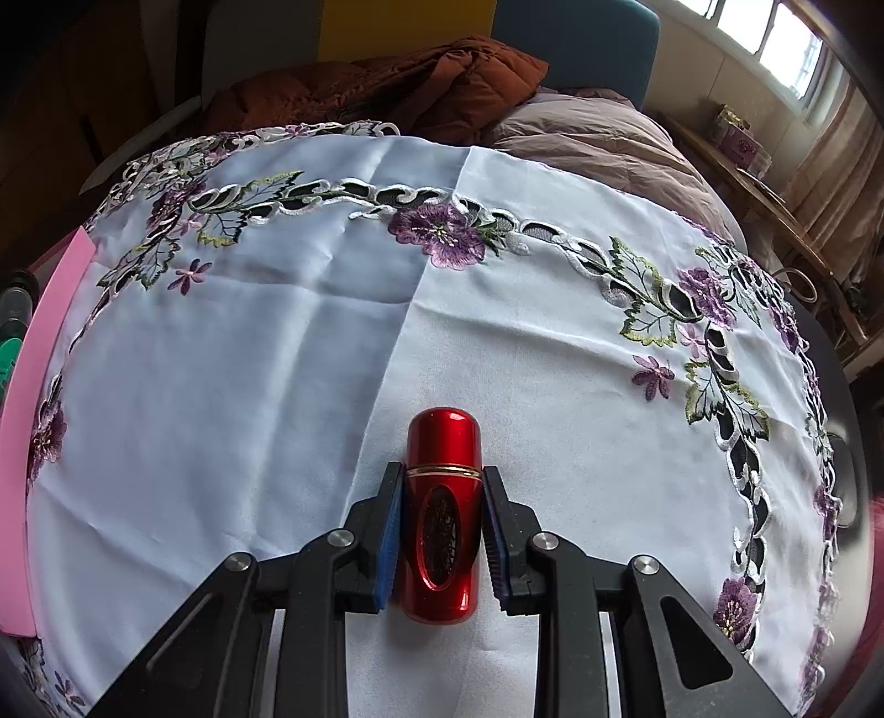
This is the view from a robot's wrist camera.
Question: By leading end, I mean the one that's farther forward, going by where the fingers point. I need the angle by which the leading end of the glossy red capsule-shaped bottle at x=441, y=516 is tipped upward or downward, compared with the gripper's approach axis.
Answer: 53 degrees upward

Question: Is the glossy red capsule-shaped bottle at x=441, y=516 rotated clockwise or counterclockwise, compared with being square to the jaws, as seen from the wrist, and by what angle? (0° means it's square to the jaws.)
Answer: 3 degrees clockwise

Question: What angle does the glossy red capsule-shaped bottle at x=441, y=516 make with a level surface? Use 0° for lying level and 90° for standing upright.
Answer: 5 degrees

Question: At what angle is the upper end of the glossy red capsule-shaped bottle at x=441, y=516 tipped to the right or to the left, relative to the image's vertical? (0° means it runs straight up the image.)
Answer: 2 degrees to the right

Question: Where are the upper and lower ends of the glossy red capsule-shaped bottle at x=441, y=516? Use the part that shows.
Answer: x=446, y=407 and x=436, y=623

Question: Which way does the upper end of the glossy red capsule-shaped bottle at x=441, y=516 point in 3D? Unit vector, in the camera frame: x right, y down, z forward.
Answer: (0.04, -0.90, 0.44)

